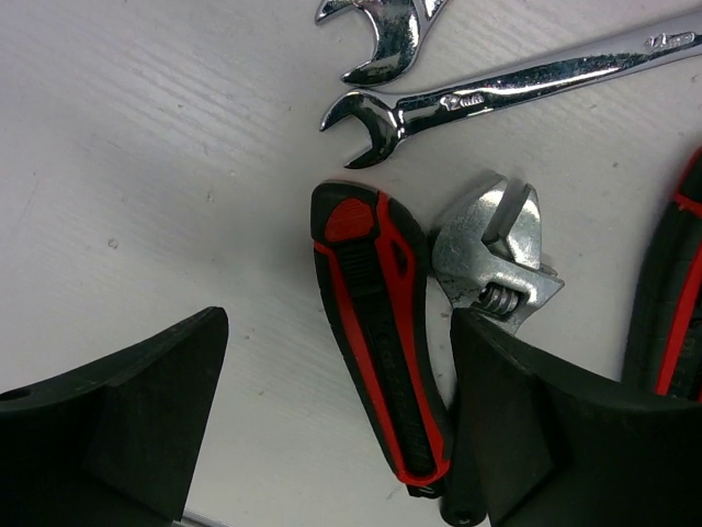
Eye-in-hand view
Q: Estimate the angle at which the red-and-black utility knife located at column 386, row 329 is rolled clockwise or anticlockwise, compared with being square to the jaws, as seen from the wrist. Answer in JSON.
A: {"direction": "anticlockwise", "degrees": 14}
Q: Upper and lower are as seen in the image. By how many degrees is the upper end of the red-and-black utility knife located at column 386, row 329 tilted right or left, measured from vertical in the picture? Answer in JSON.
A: {"direction": "left", "degrees": 14}
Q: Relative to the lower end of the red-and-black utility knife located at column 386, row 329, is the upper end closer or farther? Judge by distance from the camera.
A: closer
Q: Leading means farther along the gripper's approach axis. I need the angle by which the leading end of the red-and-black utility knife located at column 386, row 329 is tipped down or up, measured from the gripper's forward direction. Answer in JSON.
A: {"direction": "up", "degrees": 67}
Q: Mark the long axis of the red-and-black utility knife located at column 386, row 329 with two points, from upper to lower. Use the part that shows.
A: column 349, row 176 and column 427, row 499
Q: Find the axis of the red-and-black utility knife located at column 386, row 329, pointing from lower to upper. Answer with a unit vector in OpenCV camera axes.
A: (-0.23, -0.87, -0.44)
